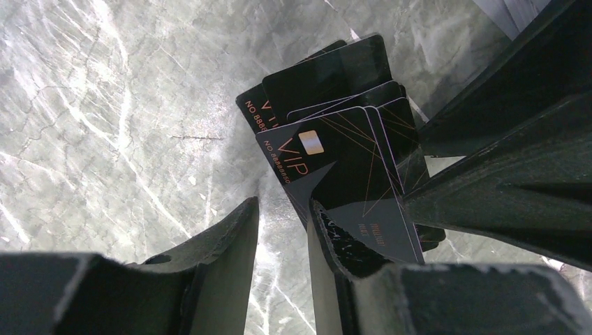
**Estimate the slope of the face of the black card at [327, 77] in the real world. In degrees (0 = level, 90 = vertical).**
3 degrees

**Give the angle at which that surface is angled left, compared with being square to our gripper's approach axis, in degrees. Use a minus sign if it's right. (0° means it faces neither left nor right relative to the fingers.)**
-1

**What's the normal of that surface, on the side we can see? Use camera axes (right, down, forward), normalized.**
(0.02, 0.38, -0.92)

